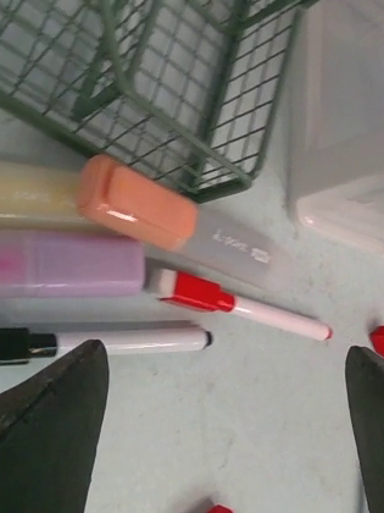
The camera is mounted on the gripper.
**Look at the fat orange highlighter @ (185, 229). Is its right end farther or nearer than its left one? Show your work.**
Ends: right (287, 273); left (77, 182)
Axis, left to right (right, down, forward): x=0.67, y=0.25, z=0.70
Result: farther

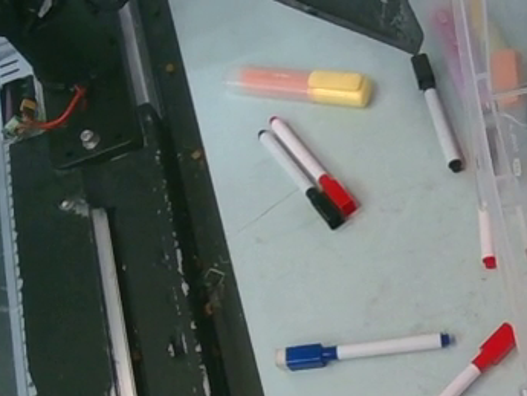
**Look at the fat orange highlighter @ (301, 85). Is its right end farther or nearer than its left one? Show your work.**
Ends: right (372, 92); left (228, 78)
Axis, left to right (right, down, forward): x=0.81, y=0.11, z=-0.58
Result: nearer

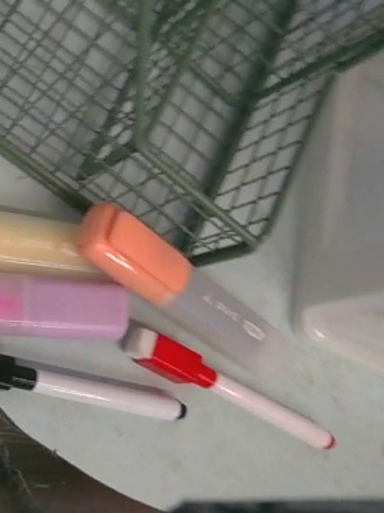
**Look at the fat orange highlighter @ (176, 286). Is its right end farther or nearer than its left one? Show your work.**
Ends: right (277, 365); left (85, 216)
Axis, left to right (right, down, forward): x=0.55, y=0.50, z=0.66
Result: farther

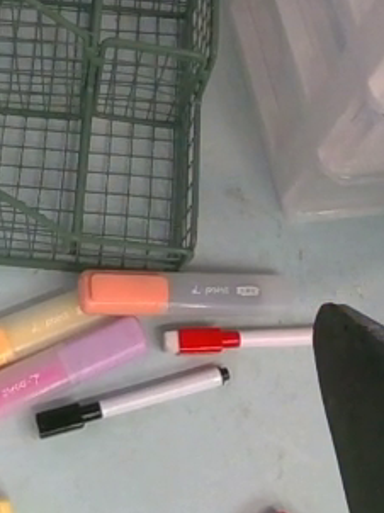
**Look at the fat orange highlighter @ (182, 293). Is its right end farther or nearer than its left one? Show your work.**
Ends: right (288, 293); left (78, 292)
Axis, left to right (right, down, forward): x=0.91, y=0.02, z=0.42
Result: farther

